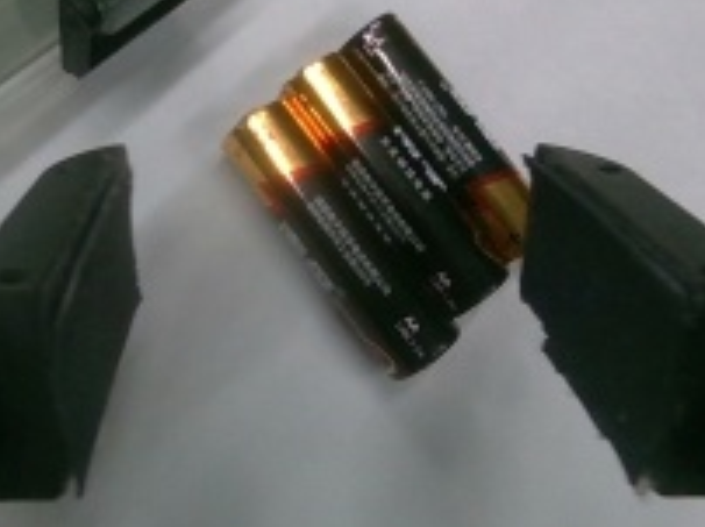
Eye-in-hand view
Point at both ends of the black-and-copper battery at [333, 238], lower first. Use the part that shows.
[425, 366] and [246, 116]
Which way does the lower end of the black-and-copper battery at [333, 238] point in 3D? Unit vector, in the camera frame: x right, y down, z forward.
x=0.58, y=0.81, z=0.05
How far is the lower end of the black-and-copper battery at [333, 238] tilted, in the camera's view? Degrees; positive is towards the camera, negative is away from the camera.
-1
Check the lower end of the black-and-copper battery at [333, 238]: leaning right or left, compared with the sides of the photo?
right
